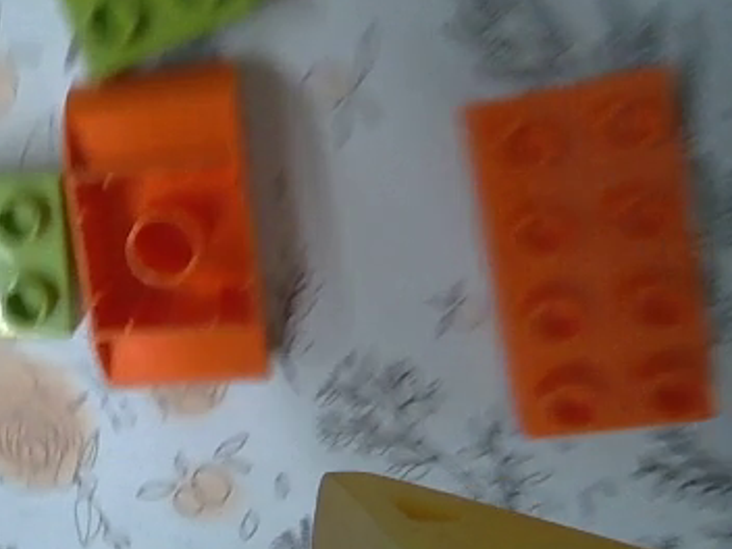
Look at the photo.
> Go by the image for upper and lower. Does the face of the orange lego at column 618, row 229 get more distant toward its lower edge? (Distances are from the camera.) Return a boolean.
True
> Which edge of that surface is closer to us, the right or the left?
The left edge
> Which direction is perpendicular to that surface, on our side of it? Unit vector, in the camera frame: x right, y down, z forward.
x=0.11, y=0.21, z=-0.97
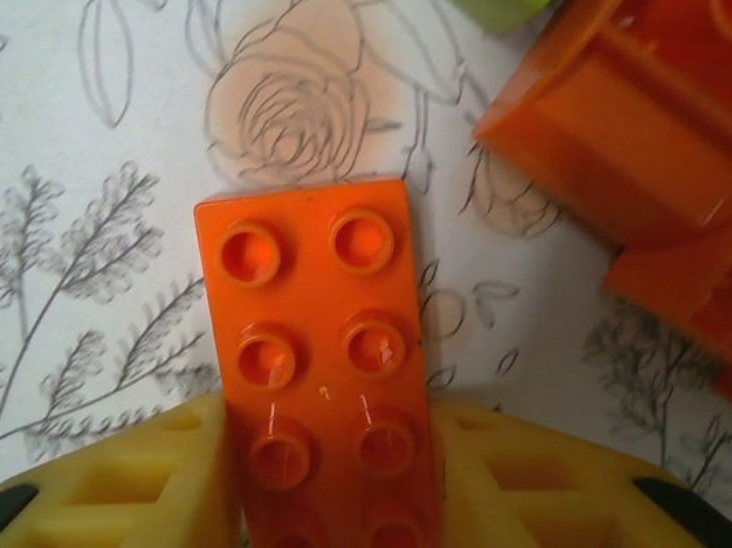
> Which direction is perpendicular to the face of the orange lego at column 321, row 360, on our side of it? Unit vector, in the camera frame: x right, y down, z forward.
x=0.08, y=0.23, z=-0.97
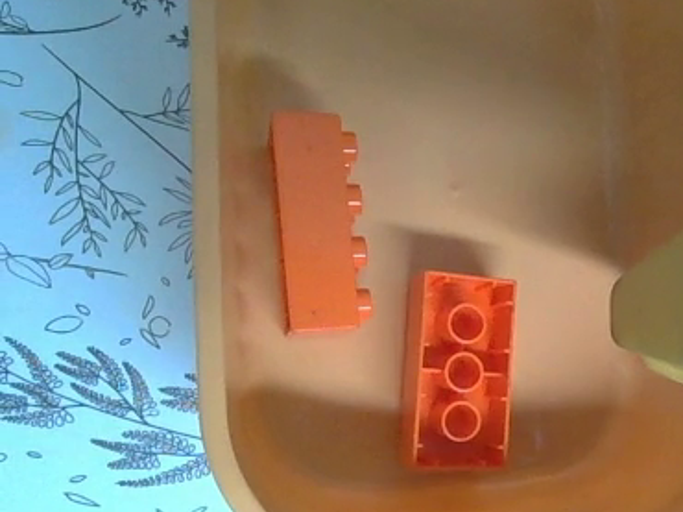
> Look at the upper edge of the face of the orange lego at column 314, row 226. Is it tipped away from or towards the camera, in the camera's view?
Away from the camera
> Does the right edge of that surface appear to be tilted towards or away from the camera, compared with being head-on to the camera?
Away from the camera
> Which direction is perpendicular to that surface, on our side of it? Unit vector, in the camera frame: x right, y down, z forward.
x=0.17, y=-0.17, z=-0.97
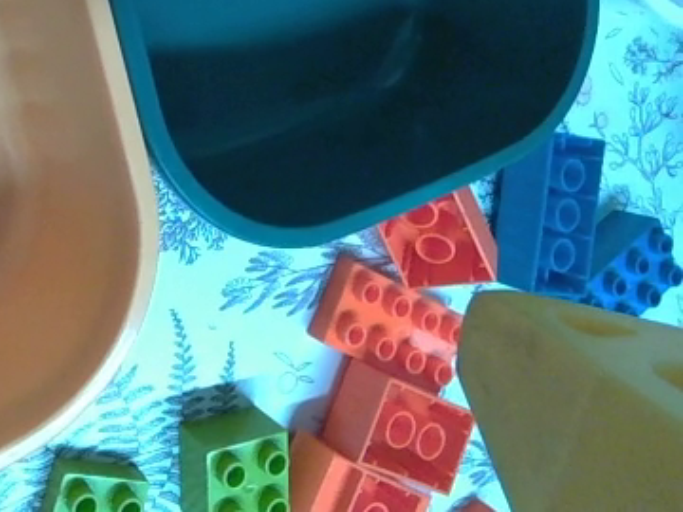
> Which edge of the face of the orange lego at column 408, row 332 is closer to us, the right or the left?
The left edge
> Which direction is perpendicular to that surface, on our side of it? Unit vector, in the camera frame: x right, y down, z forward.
x=0.60, y=0.23, z=-0.76
